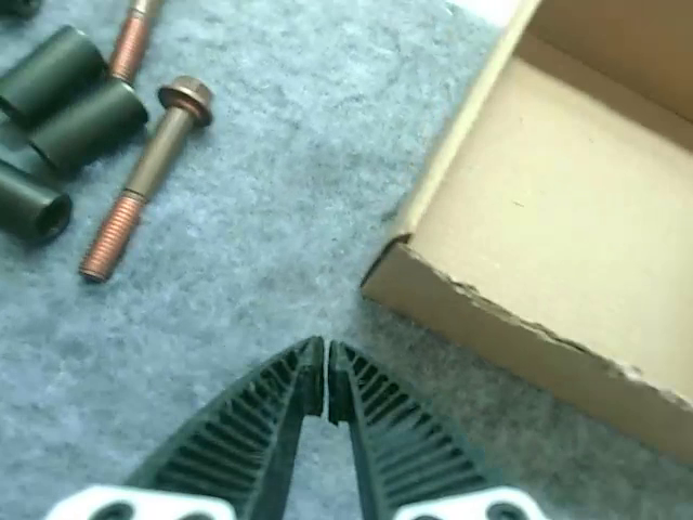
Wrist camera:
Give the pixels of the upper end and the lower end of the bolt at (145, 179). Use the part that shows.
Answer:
(200, 81) and (88, 280)
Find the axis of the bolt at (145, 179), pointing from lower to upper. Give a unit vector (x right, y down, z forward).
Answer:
(0.34, -0.89, 0.31)
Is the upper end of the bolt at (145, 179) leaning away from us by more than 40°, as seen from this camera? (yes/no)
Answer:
No.
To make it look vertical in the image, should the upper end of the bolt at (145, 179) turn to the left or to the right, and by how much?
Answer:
Turn it to the left by 29°.
